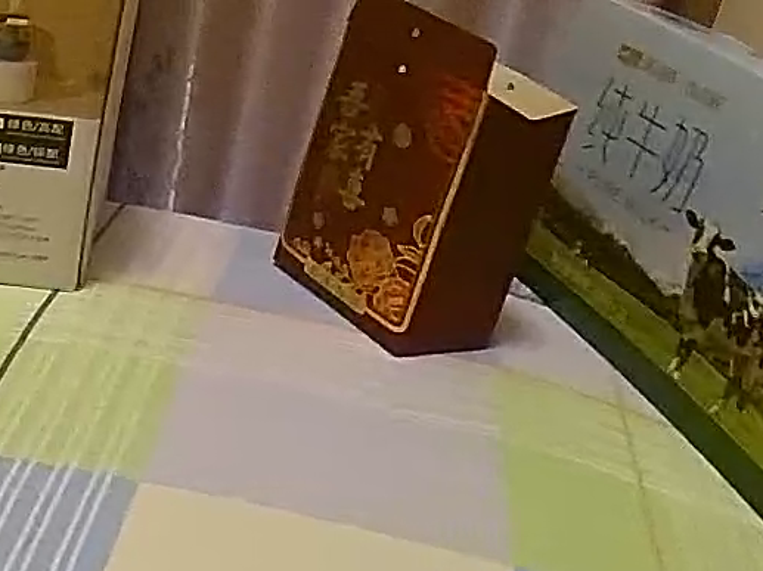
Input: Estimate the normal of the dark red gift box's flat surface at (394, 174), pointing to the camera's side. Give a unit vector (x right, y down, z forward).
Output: (-0.73, 0.06, -0.68)
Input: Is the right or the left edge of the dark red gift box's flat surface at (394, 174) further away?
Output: Left
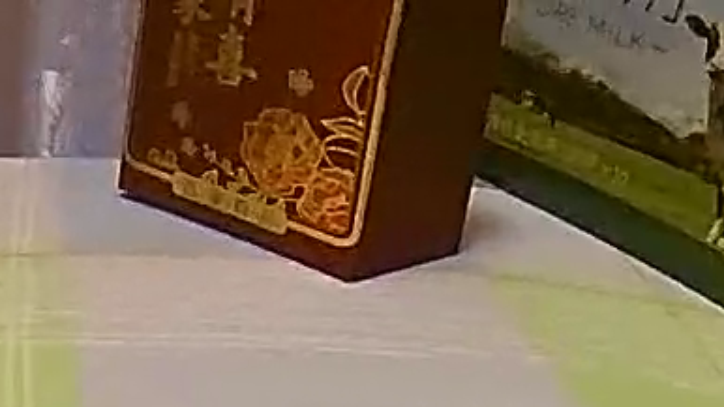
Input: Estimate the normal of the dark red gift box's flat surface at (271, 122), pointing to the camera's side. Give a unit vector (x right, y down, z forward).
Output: (-0.58, 0.15, -0.80)
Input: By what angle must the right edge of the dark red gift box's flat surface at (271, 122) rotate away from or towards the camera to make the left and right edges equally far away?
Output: Turn it 38° away from the camera
